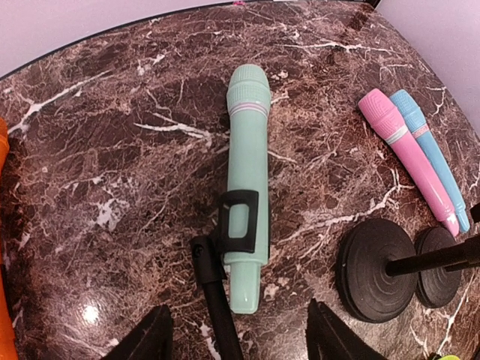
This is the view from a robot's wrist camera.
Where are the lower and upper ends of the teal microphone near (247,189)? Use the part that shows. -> (244,313) and (249,64)
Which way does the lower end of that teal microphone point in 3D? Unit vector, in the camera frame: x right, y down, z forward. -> x=-0.03, y=0.90, z=-0.43
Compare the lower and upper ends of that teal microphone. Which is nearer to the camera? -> the lower end
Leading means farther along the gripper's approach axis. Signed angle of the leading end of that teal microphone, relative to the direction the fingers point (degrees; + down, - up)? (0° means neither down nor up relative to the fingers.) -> -41
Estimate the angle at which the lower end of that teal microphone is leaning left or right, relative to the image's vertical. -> 1° left
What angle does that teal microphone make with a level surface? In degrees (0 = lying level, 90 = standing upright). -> 4°
